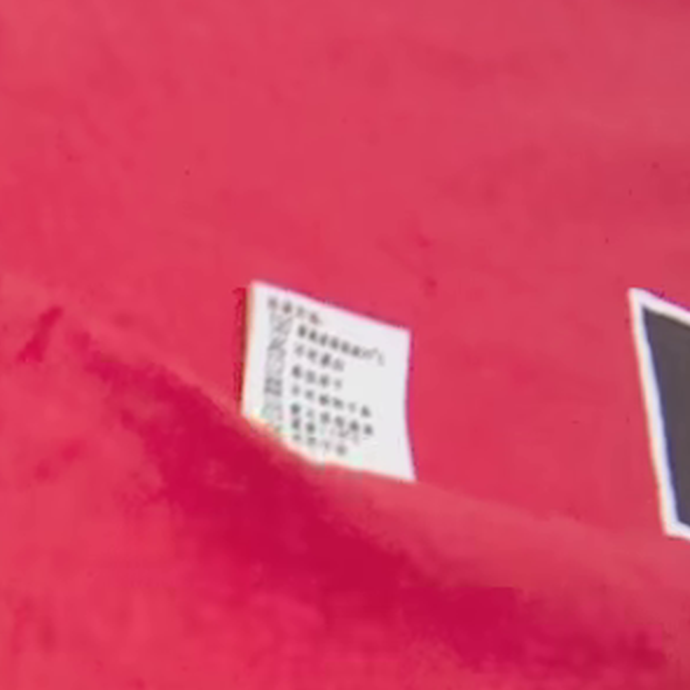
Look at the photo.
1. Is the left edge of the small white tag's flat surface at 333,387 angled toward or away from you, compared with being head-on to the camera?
toward
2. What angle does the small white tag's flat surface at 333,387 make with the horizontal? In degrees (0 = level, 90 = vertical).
5 deg
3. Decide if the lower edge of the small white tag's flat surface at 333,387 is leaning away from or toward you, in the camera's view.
toward
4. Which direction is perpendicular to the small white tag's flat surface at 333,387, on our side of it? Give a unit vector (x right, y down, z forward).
x=0.59, y=-0.51, z=-0.63
